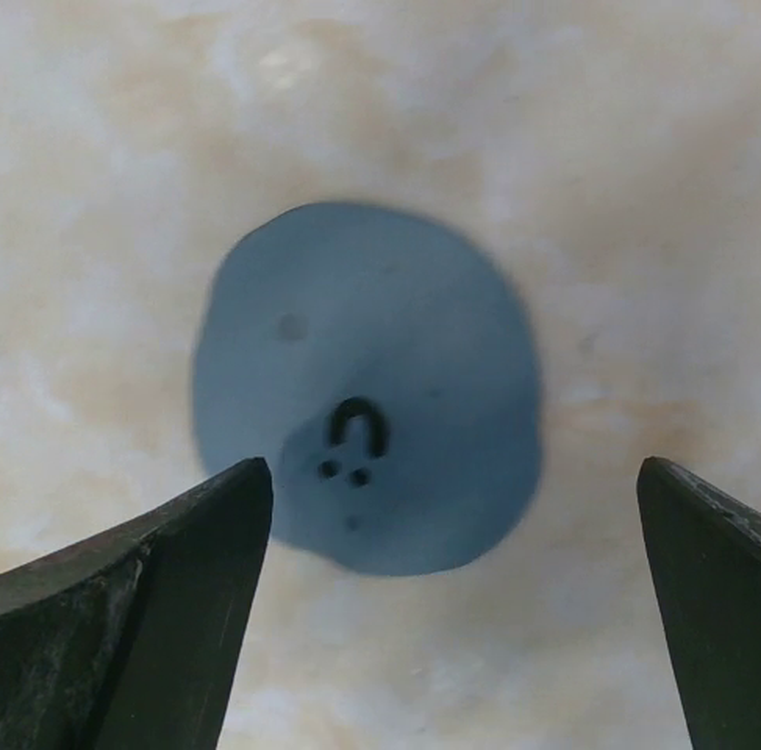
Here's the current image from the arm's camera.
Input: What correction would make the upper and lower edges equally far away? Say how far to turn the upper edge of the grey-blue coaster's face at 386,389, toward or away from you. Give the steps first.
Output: Normal (right, down, forward): (-0.20, 0.09, -0.98)
Result: turn it away from me by 7 degrees
